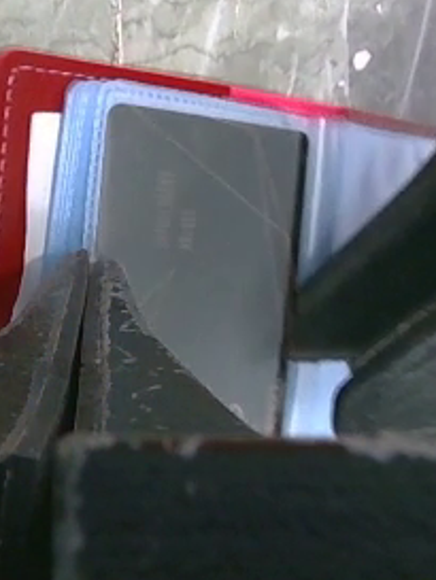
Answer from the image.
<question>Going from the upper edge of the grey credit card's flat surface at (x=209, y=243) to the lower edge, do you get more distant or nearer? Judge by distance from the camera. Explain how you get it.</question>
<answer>Normal (right, down, forward): [0.69, 0.15, -0.71]
Result: More distant.</answer>
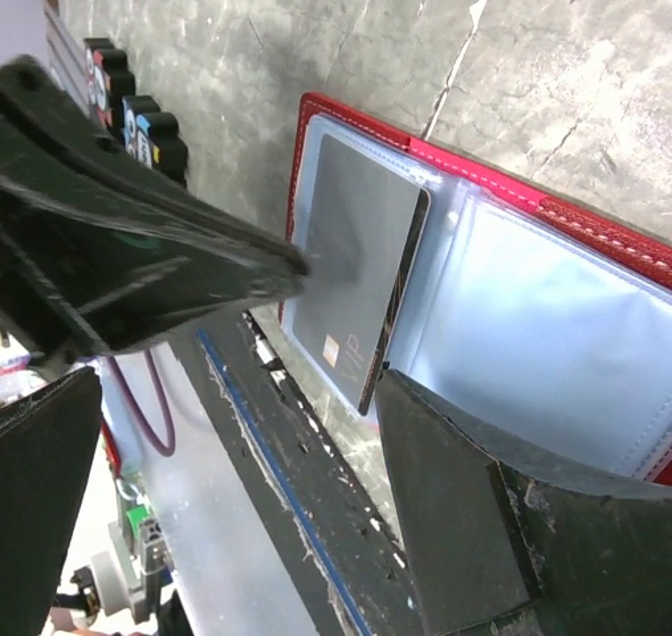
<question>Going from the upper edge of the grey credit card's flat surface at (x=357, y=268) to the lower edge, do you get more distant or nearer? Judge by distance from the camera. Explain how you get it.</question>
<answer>Normal (right, down, forward): [-0.82, 0.20, -0.54]
Result: More distant.</answer>
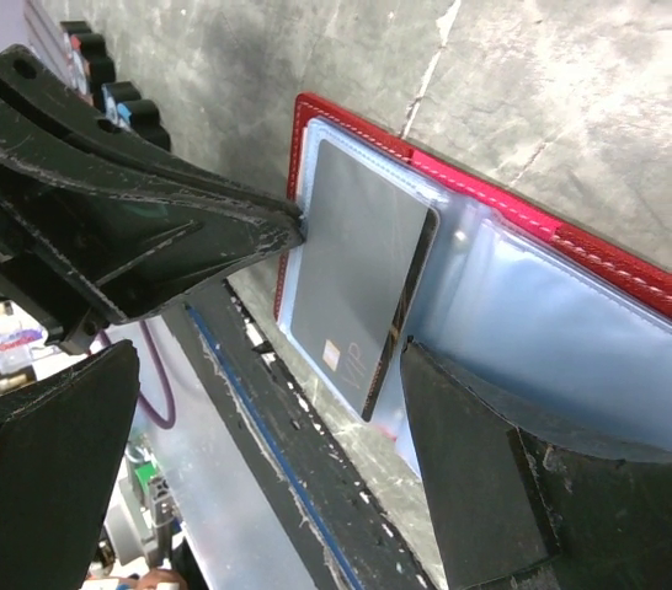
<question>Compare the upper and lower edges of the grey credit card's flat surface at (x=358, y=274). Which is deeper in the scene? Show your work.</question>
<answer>Normal (right, down, forward): [-0.76, 0.26, -0.60]
Result: The lower edge.</answer>
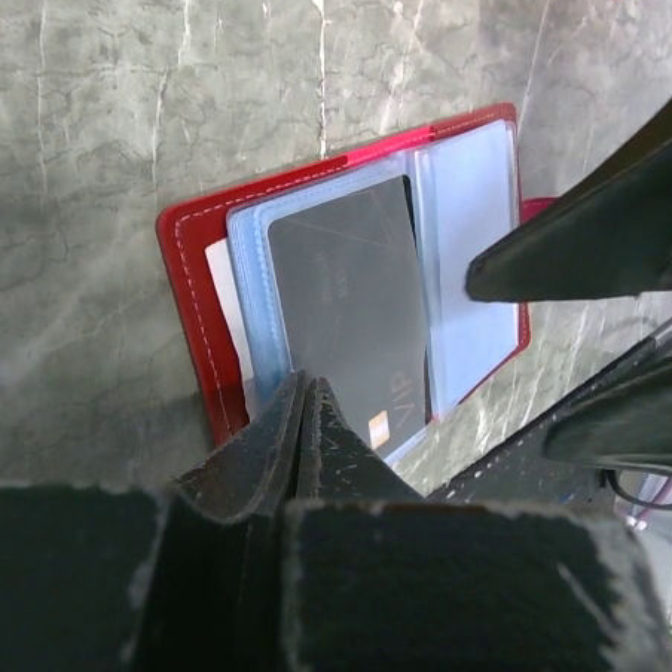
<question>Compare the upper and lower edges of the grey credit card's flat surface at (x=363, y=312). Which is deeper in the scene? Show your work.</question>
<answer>Normal (right, down, forward): [0.70, 0.18, -0.69]
Result: The lower edge.</answer>
